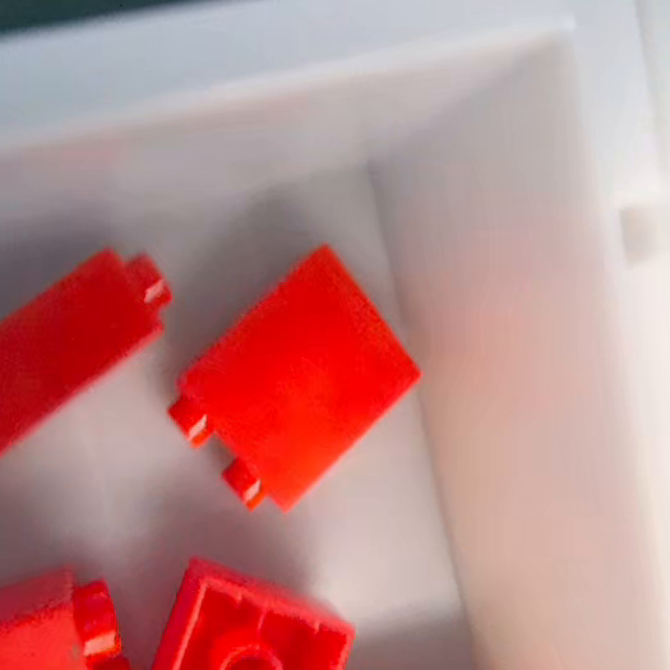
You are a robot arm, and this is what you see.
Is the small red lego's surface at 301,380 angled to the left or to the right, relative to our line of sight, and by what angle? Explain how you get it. Normal (right, down, forward): x=0.24, y=-0.05, z=-0.97
Result: 12 deg right
